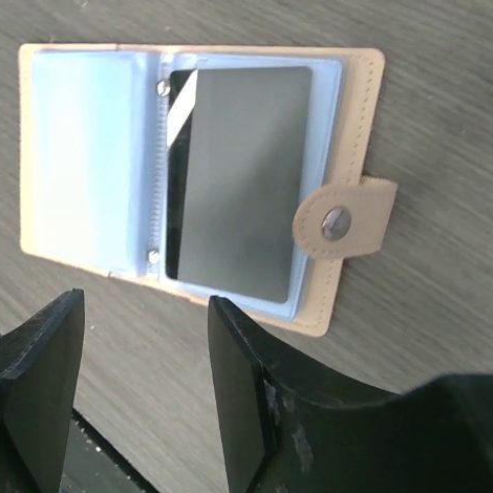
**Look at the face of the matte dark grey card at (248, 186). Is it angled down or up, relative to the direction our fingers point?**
up

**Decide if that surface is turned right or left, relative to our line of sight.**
left

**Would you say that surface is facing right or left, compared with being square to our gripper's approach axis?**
left

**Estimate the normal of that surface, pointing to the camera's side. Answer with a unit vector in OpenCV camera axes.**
[-0.32, 0.20, -0.93]

